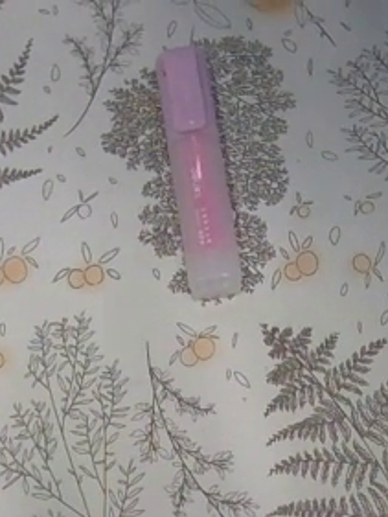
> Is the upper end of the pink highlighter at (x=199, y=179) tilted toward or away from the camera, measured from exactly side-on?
away from the camera
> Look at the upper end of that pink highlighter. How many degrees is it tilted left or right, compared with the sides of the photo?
left by 9°
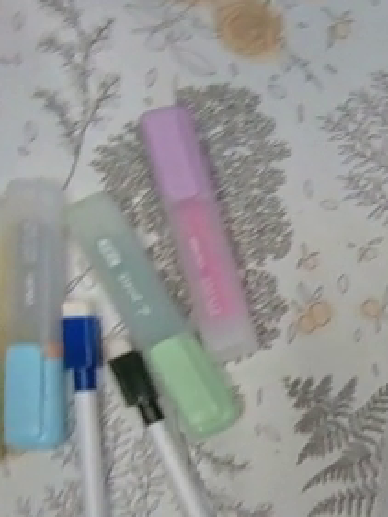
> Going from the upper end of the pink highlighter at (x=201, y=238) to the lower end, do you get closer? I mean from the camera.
yes
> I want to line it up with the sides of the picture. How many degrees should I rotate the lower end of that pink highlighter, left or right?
turn it left by 16°
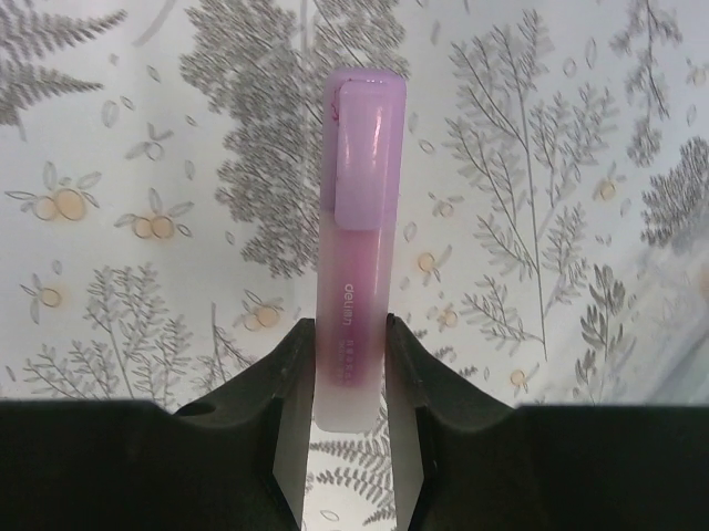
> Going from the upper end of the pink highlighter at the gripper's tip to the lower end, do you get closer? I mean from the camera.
no
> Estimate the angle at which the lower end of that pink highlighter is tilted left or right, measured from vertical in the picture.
left by 3°
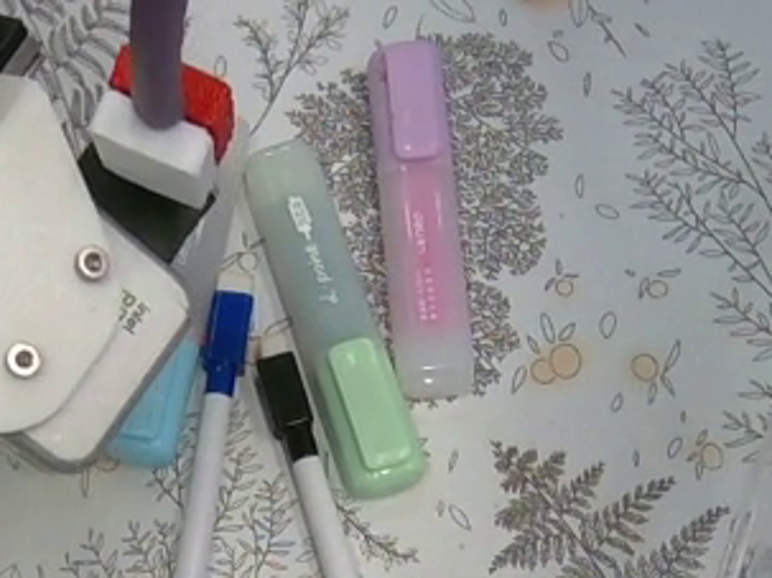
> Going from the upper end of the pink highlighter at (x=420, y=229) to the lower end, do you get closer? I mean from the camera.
yes
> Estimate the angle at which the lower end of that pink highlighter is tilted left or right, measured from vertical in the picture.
right by 4°
